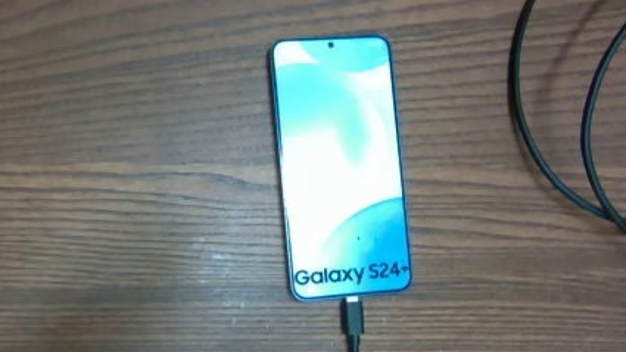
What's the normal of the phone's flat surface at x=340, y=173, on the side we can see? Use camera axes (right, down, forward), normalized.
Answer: [0.26, -0.20, -0.95]
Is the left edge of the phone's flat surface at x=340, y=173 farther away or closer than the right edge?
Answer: closer
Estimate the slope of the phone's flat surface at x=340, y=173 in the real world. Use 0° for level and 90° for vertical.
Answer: 1 degree
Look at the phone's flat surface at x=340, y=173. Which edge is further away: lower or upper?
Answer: upper
